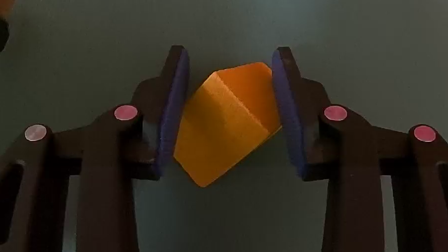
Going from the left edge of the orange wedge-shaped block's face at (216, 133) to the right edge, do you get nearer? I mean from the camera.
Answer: yep
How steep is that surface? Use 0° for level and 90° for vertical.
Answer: 46°
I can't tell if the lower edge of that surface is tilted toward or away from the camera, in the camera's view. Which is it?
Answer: away from the camera
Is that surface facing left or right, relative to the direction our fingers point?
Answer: left
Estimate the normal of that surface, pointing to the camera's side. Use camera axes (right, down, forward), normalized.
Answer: [-0.50, 0.31, -0.81]
